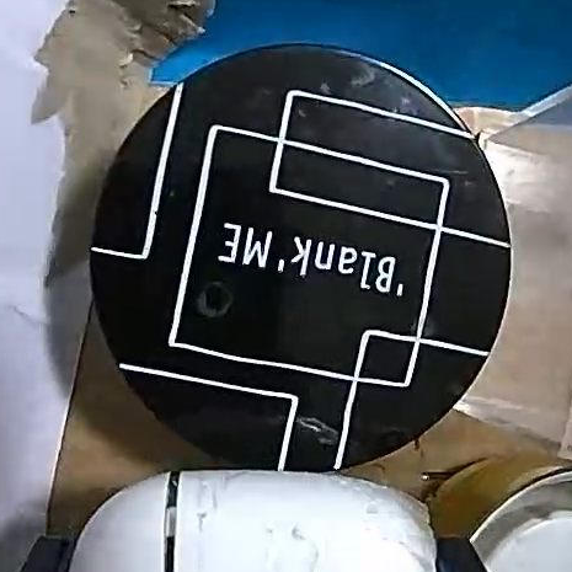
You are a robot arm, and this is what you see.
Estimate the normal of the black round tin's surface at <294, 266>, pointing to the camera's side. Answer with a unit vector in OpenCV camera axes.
[0.20, 0.05, -0.98]
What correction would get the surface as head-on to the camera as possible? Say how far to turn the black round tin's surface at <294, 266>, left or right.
Turn it left by 12 degrees.
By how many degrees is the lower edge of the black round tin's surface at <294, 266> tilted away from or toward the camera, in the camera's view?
Away from the camera by 2 degrees.
